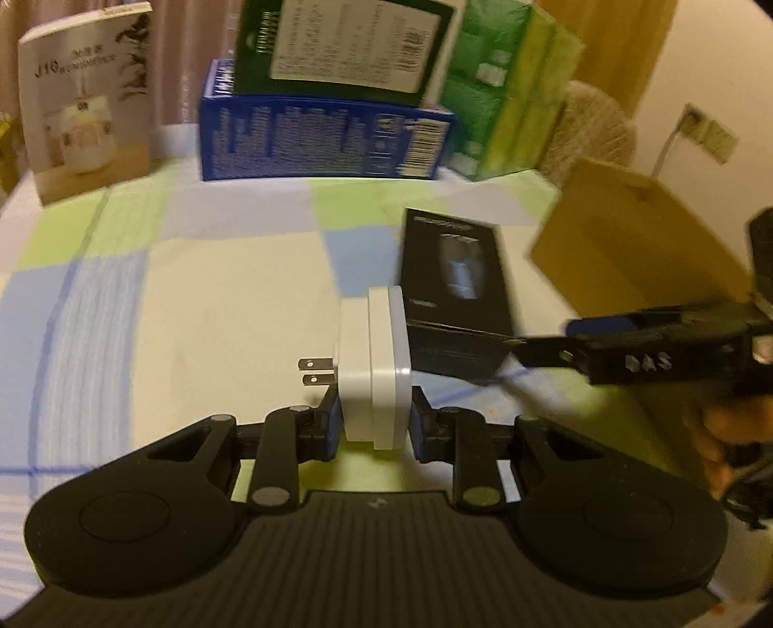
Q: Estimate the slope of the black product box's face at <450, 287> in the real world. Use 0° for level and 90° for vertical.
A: 6 degrees
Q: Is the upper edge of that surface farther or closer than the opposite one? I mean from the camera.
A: farther
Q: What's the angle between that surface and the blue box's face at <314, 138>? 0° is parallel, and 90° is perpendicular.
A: 90 degrees
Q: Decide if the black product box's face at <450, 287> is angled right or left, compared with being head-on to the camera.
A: right
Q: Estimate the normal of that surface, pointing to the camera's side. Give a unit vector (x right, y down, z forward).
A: (0.16, -0.66, -0.74)
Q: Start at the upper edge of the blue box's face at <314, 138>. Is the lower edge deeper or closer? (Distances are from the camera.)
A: deeper
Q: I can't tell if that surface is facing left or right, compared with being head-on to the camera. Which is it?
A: right
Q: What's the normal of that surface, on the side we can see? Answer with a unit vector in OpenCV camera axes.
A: (0.37, 0.73, -0.57)
